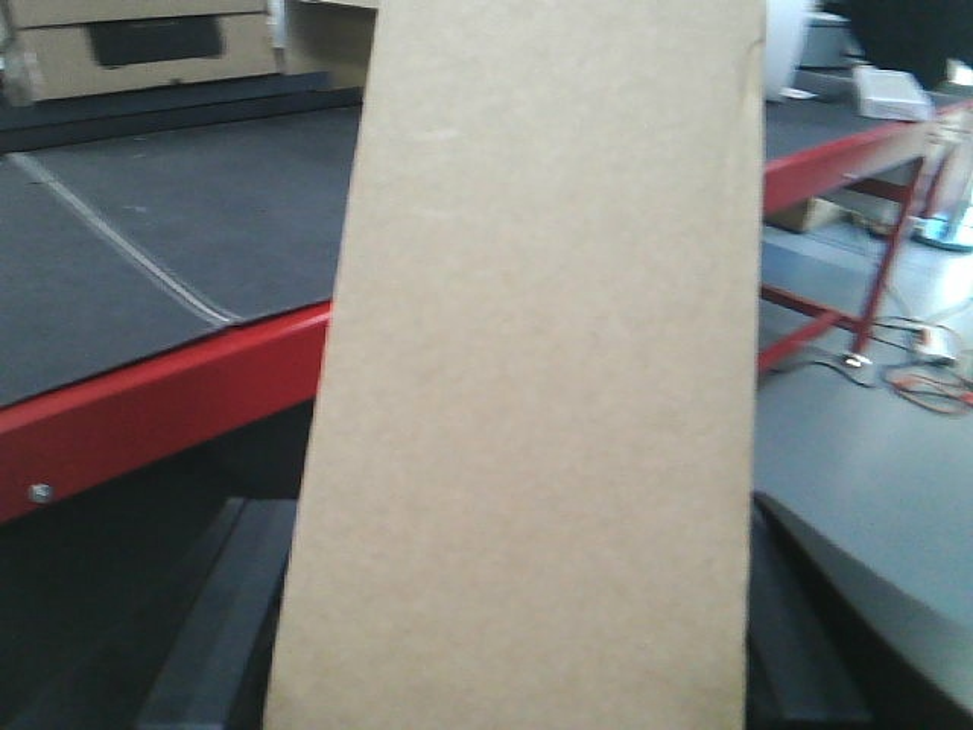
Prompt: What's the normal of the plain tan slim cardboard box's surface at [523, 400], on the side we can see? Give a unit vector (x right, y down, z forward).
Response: (-0.04, -0.12, -0.99)

